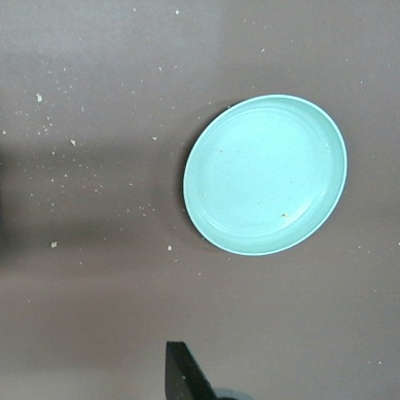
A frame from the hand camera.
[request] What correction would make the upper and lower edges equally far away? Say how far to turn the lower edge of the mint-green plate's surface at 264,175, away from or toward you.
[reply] Turn it 15° toward me
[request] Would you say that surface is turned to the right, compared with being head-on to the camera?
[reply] Yes
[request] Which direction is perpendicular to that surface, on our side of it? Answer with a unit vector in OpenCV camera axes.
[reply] (0.31, 0.29, -0.91)
